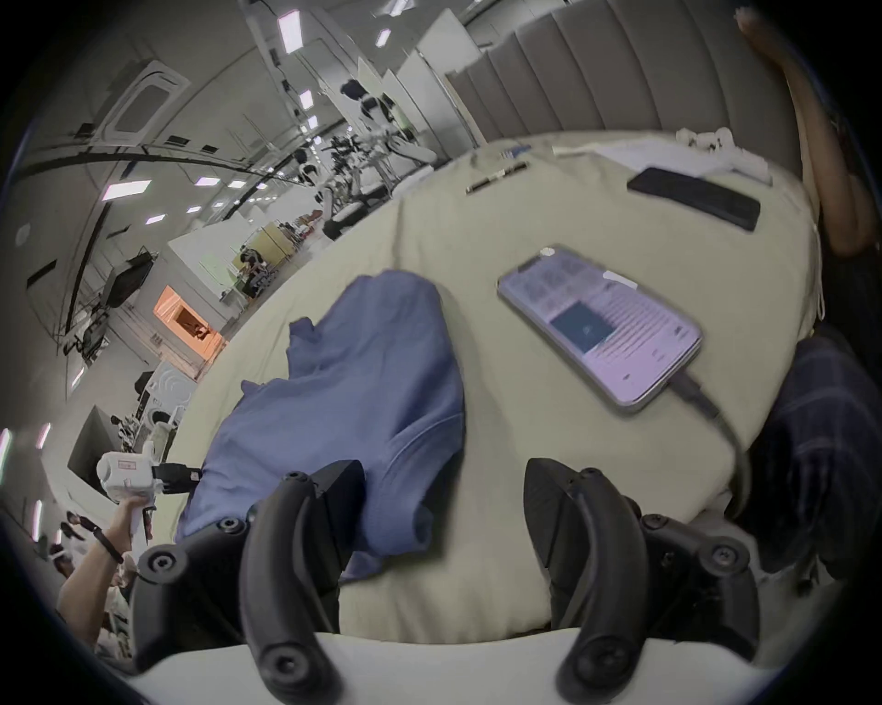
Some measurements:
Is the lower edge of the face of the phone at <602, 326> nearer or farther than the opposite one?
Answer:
Nearer.
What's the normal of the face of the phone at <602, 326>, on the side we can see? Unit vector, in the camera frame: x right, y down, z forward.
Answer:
(-0.49, -0.58, -0.65)
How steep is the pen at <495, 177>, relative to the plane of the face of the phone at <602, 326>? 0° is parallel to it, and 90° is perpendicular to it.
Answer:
0°.
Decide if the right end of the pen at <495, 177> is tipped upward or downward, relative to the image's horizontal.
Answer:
Upward.
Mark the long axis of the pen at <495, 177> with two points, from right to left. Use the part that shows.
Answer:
<527, 162> and <465, 192>
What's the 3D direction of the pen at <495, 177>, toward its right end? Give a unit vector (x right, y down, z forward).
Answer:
(0.86, -0.44, -0.26)
